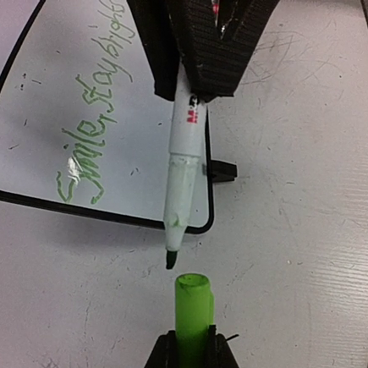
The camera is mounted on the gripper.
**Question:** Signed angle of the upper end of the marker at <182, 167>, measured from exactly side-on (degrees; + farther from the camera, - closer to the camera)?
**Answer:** -5

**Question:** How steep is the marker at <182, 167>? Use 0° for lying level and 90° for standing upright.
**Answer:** 27 deg

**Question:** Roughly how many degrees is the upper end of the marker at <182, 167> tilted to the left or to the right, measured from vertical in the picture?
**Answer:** To the right by 6 deg

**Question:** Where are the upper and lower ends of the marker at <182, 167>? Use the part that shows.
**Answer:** <194, 65> and <172, 269>

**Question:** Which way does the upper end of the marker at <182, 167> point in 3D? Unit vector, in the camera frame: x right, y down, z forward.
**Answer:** x=0.11, y=-0.99, z=-0.14

